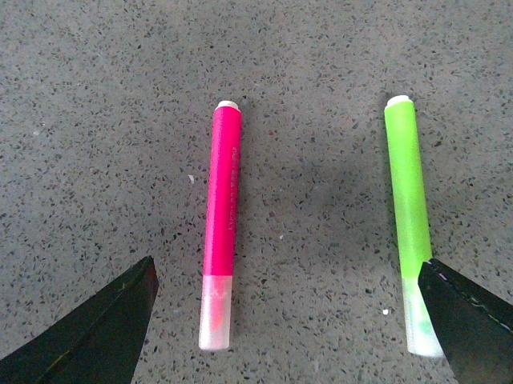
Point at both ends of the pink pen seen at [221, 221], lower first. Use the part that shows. [212, 350] and [229, 101]
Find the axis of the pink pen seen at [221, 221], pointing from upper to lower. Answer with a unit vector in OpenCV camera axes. (-0.04, 0.97, -0.22)
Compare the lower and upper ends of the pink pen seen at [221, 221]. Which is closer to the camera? The lower end.
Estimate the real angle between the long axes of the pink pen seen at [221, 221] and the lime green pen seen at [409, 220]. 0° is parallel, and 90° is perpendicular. 1 degree.
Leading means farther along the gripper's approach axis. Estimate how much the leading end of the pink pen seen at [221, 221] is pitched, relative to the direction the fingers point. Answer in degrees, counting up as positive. 48
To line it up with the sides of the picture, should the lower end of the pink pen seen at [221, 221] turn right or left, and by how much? Turn it right by 4 degrees.
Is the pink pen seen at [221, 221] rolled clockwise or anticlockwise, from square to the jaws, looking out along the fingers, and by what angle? Clockwise by 2 degrees.
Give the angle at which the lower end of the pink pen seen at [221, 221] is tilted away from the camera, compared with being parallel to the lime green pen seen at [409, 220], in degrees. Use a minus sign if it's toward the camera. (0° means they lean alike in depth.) 0
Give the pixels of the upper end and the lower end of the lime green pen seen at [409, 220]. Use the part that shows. [401, 95] and [417, 354]
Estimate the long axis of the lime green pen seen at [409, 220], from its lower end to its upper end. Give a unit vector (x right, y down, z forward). (0.03, -0.98, 0.22)
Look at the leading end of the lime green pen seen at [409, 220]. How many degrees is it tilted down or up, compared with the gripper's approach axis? Up by 48 degrees.
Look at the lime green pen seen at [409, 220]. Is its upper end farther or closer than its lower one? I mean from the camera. Farther.
